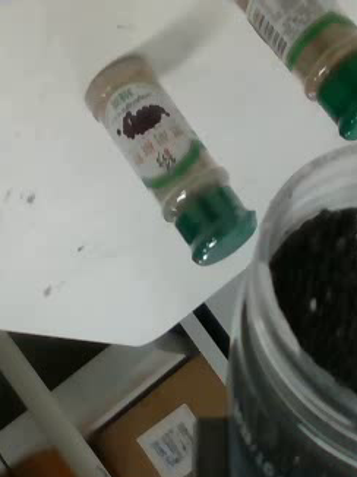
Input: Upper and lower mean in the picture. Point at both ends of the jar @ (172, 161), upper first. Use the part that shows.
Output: (108, 65) and (232, 252)
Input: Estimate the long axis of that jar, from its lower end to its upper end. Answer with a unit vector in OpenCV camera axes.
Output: [-0.52, -0.80, 0.31]
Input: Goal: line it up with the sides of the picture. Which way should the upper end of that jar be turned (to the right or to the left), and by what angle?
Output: turn it 34° to the right
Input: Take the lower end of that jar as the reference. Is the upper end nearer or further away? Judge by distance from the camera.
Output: further away
